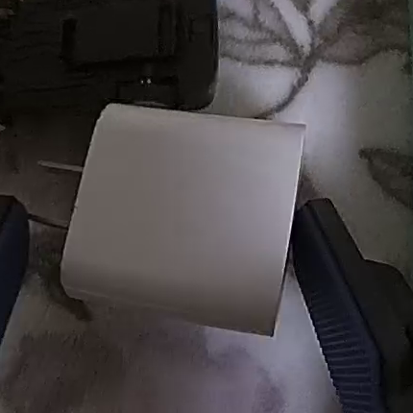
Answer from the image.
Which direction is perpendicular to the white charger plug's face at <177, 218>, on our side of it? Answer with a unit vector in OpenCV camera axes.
(-0.10, -0.19, -0.98)
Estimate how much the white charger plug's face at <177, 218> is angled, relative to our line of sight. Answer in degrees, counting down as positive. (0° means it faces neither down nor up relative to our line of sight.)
-10
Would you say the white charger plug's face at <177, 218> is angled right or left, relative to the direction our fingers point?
left
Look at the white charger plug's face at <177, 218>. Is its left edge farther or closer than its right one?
farther
